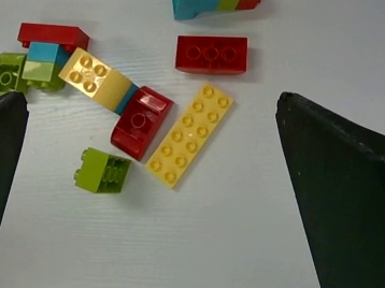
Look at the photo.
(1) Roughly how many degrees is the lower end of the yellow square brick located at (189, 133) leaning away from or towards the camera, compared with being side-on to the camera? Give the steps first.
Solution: Ends: lower (157, 178); upper (220, 90)
Axis, upper to lower (right, down, forward): x=-0.60, y=0.80, z=0.01
Result: 0°
